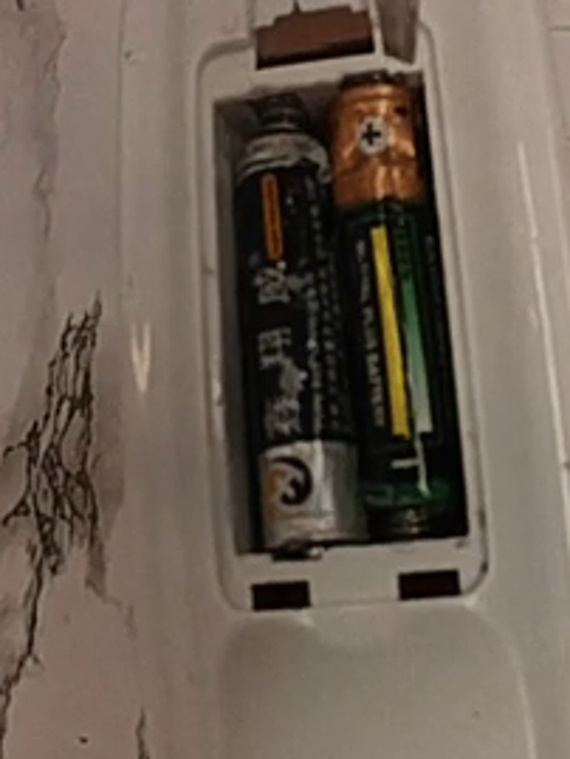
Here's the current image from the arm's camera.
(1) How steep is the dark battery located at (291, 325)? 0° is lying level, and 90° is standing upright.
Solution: 1°
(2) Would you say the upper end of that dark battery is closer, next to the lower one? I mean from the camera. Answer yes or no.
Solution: no
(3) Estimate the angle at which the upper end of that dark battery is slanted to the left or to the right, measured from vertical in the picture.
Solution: 5° to the left
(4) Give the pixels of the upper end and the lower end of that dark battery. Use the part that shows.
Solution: (275, 96) and (312, 553)
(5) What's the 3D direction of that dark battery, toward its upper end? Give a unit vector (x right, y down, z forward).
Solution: [-0.08, -0.97, 0.24]
